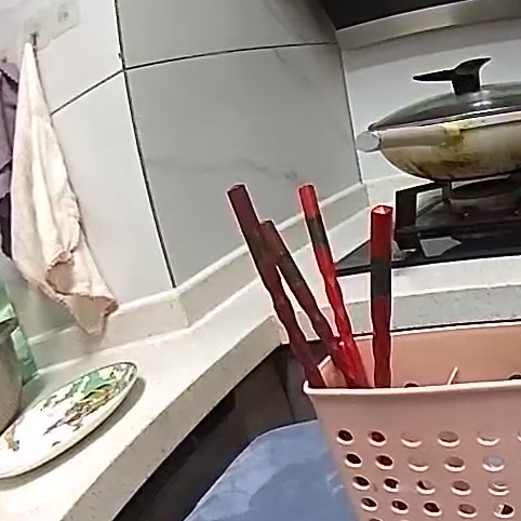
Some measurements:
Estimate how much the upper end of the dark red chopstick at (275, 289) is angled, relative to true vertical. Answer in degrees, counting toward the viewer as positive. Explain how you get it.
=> Ends: upper (234, 186); lower (320, 391)
Axis, lower to upper (right, down, forward): (-0.42, -0.91, -0.07)
Up: (-0.31, -0.93, -0.19)
Result: -7
